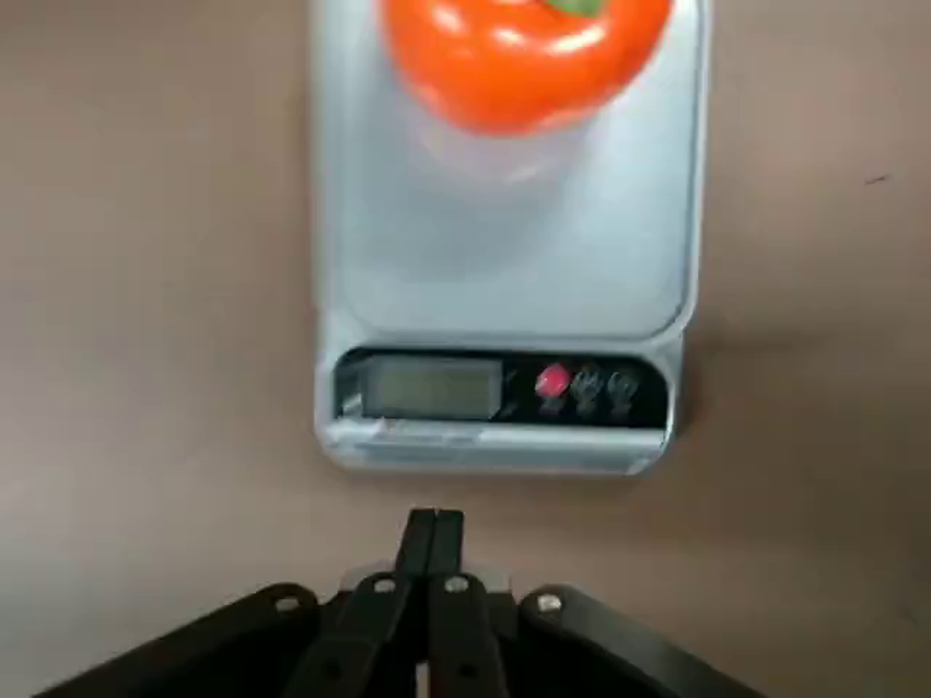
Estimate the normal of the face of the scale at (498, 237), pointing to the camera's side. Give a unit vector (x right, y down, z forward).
(0.02, 0.10, -1.00)
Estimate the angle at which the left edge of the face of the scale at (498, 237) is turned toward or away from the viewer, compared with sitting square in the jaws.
3° toward the viewer
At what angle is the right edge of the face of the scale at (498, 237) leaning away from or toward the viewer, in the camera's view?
5° away from the viewer
